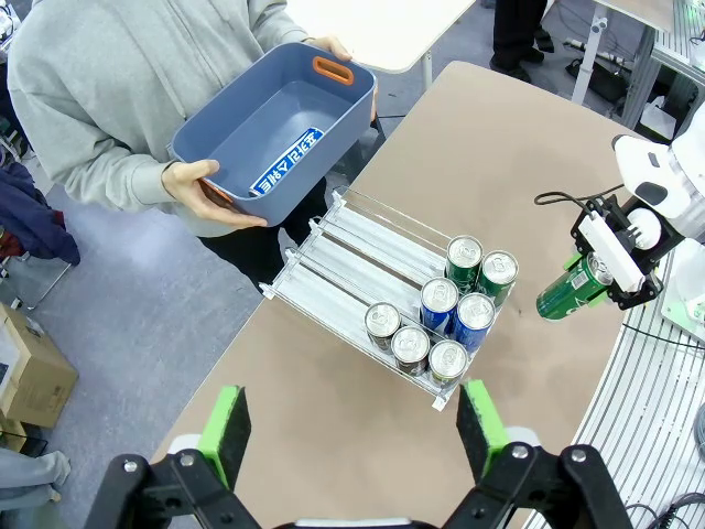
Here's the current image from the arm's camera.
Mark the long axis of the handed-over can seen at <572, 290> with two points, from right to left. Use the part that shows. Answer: <605, 265> and <539, 314>
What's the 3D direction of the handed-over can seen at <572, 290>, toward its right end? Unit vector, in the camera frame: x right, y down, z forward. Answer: x=0.14, y=-0.47, z=-0.87
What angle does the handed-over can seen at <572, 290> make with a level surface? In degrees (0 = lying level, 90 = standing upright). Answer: 72 degrees
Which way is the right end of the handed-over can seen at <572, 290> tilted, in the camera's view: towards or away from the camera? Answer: Towards the camera
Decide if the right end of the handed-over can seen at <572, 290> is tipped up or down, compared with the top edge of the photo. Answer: Up
